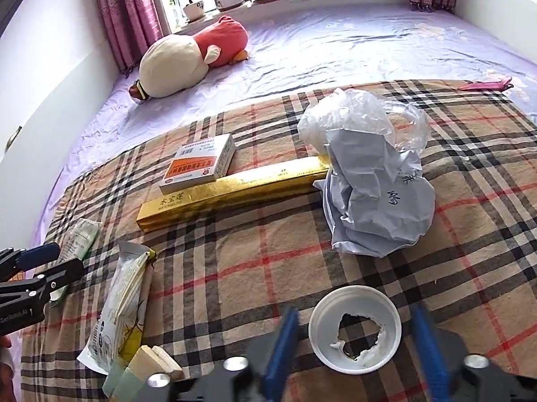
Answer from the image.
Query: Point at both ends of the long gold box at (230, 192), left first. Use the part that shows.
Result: (136, 221) and (328, 169)
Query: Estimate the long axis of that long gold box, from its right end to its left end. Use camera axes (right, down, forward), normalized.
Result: [-0.96, 0.21, 0.18]
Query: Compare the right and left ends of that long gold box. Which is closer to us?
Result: the right end
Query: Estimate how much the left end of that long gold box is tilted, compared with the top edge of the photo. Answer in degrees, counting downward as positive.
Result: 15
